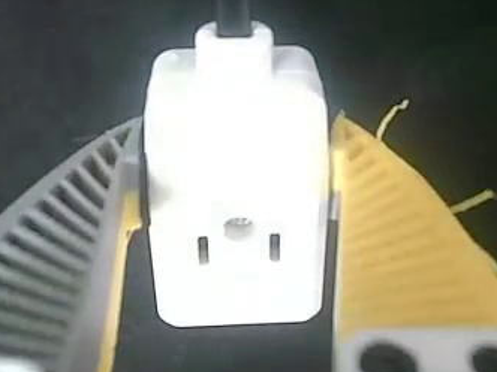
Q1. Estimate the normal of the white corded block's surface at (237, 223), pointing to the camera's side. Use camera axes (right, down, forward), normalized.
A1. [0.04, 0.58, -0.81]

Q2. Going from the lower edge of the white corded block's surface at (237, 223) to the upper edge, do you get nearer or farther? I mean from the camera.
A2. nearer

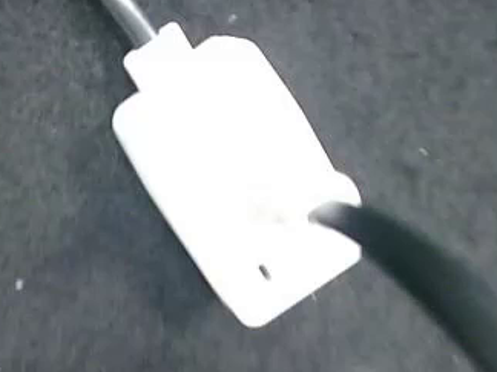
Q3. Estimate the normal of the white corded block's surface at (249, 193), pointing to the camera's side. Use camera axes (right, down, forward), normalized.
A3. [0.37, 0.10, -0.92]

